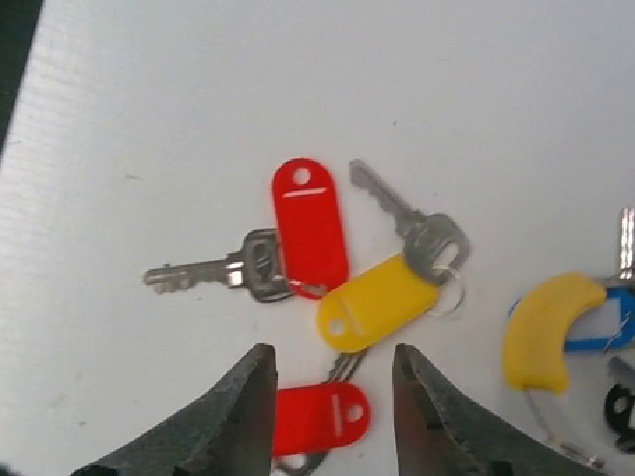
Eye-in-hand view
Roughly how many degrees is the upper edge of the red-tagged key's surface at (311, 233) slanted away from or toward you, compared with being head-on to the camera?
8° away from me
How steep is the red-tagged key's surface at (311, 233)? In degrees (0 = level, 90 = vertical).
3°
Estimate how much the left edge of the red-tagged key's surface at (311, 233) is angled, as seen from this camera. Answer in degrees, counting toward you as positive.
9
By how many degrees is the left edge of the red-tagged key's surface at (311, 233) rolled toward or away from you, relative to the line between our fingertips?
11° toward me
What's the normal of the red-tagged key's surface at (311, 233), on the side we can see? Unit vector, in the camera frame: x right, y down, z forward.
[0.17, -0.14, -0.98]
